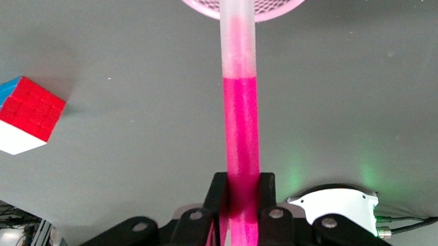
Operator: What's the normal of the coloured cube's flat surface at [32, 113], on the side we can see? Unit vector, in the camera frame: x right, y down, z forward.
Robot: (0.82, -0.26, -0.51)
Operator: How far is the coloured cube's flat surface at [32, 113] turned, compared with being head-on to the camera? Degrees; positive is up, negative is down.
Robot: 18
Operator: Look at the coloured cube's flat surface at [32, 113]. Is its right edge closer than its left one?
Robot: No.
